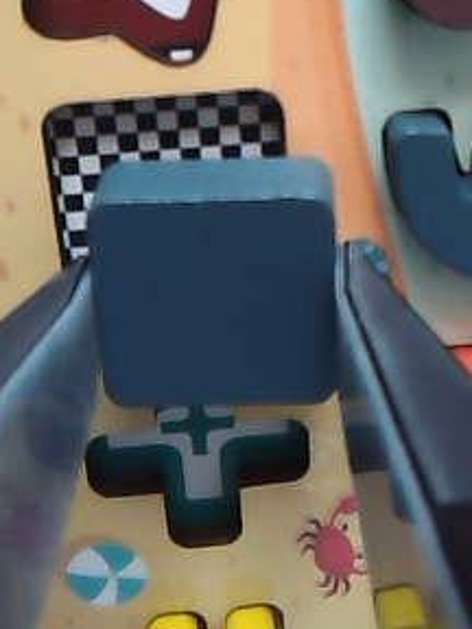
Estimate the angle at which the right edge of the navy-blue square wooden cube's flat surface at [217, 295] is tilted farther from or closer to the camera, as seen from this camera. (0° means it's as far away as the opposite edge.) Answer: Closer by 5 deg.
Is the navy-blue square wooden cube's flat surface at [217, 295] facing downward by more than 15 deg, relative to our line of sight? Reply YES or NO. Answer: YES
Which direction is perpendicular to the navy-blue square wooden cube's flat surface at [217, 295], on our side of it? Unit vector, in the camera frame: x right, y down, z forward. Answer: (-0.06, 0.50, -0.87)
